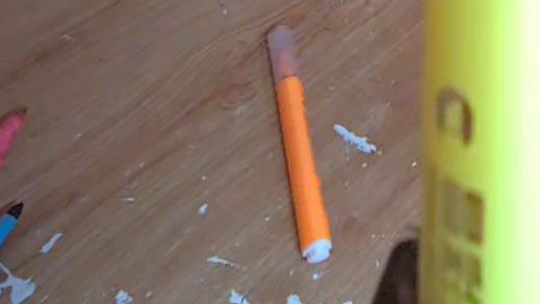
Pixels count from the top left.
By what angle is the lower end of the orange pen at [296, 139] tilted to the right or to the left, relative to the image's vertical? Right by 10°.
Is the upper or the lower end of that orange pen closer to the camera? Lower.
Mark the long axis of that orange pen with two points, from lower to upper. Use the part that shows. [318, 262] and [277, 25]
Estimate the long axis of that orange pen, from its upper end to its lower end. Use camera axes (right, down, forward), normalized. (0.18, 0.87, -0.47)
